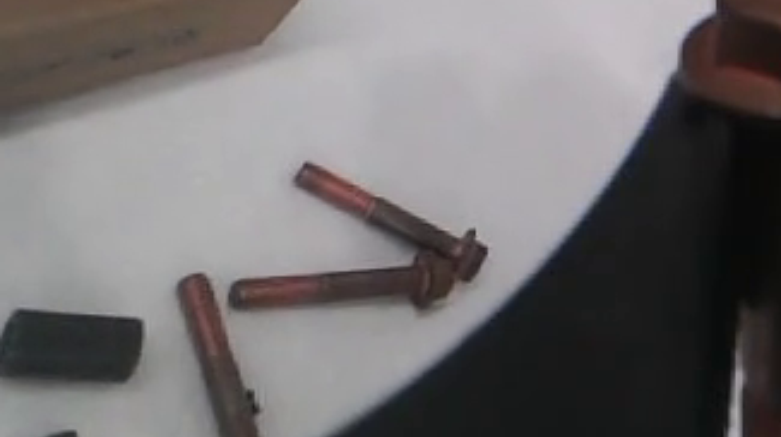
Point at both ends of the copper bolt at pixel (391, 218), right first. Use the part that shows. (482, 262) and (298, 172)
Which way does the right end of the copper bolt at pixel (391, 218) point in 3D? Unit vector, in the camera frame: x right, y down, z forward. x=0.88, y=0.46, z=0.10
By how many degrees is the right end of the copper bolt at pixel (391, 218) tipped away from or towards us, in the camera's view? 6° away.
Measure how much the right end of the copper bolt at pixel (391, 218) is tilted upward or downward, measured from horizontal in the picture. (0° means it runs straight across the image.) 26° down.
